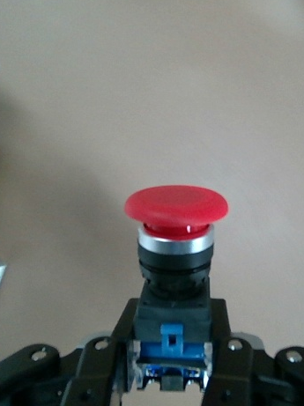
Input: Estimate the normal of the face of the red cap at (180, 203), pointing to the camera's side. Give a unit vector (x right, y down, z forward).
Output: [-0.06, -0.94, -0.34]
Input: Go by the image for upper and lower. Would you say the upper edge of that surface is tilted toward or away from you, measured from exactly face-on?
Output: away
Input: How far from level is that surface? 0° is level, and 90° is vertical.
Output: 72°
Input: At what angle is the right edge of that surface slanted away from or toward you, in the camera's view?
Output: 5° toward
